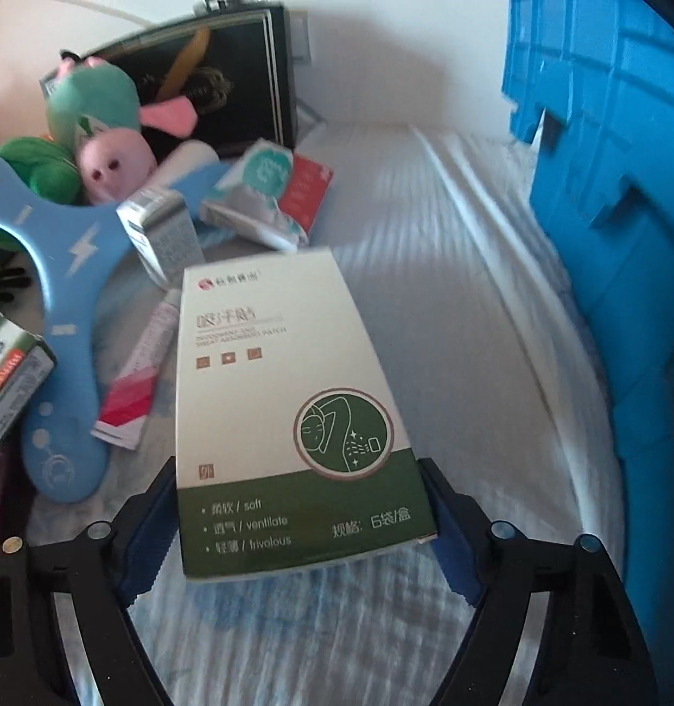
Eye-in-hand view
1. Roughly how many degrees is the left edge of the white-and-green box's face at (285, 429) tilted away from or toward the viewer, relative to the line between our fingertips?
2° away.
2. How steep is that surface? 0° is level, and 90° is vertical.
5°.
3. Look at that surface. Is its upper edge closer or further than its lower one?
Further.
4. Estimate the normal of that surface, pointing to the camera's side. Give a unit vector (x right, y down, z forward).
(0.06, -0.62, -0.78)
